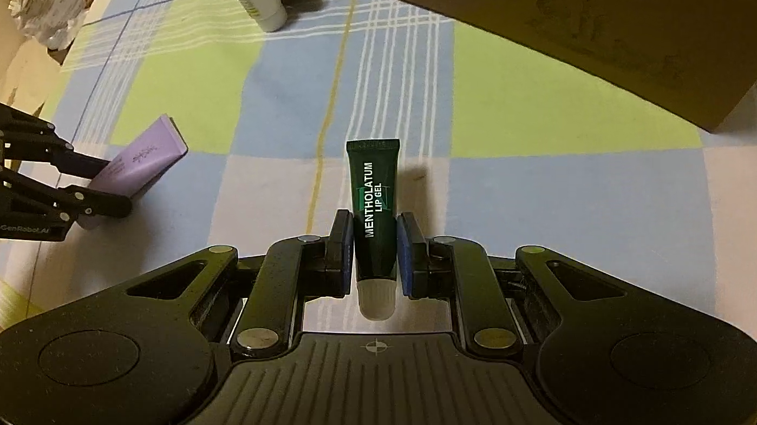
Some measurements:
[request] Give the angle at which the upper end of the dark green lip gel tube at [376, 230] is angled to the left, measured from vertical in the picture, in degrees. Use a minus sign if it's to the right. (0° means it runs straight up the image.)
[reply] 1
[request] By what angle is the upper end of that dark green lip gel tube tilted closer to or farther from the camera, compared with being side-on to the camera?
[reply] 6° closer
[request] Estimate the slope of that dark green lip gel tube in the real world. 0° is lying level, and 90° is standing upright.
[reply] 17°
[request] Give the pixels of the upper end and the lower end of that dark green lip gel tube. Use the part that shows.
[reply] [374, 139] and [378, 320]
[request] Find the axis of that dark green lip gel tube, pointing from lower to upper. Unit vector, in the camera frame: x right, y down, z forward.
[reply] [-0.03, -1.00, -0.05]
